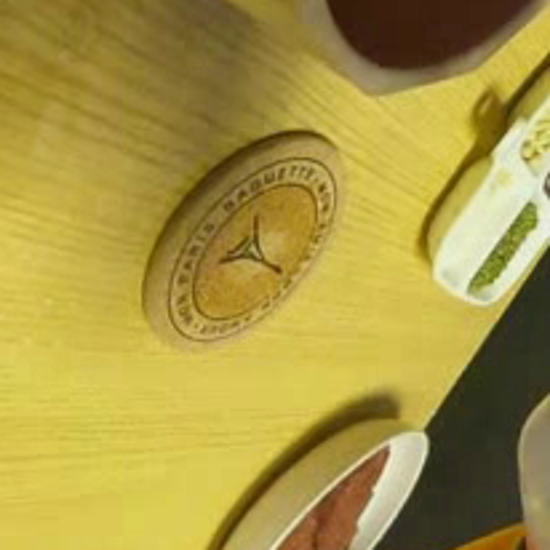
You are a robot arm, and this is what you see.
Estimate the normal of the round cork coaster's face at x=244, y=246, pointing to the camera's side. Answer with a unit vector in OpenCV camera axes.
x=0.71, y=0.47, z=-0.52
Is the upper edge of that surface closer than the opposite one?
yes
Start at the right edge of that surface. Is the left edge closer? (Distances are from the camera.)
yes
